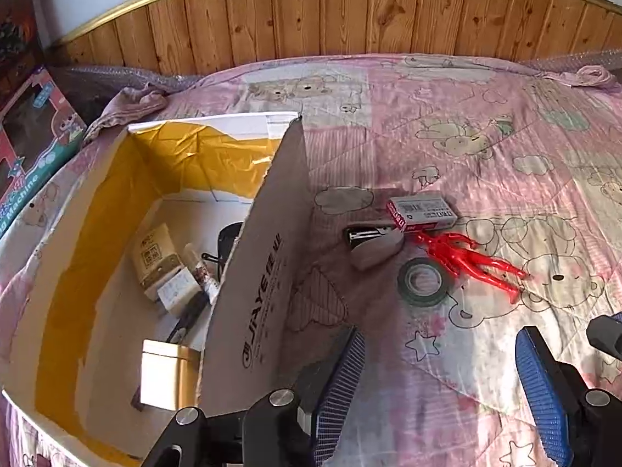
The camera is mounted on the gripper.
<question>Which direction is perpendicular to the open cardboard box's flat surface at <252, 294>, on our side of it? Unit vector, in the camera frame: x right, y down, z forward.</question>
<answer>(0.97, 0.05, -0.25)</answer>
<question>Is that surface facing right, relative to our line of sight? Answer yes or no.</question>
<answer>Yes.</answer>
